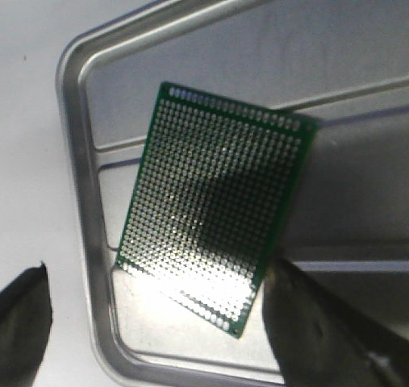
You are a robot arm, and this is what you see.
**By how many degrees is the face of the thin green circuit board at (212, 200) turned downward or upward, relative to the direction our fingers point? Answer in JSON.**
{"direction": "up", "degrees": 17}

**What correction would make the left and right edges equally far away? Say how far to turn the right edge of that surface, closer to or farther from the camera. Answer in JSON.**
{"turn": "farther", "degrees": 25}

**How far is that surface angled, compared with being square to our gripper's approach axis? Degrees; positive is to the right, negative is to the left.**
-34

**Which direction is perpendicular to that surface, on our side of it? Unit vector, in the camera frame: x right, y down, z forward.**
[-0.44, 0.09, -0.89]

